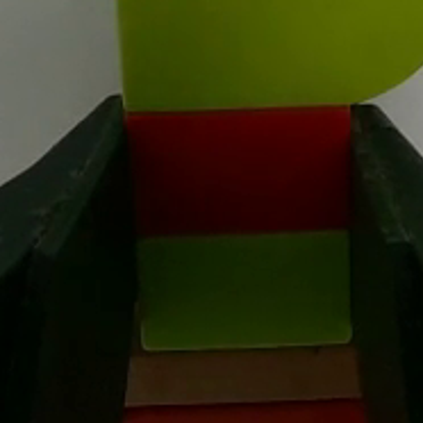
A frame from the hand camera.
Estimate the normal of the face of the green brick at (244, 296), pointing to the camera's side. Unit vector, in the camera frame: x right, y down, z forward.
(-0.03, 0.46, -0.89)

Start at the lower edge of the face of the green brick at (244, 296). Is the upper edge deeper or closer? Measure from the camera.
Closer.

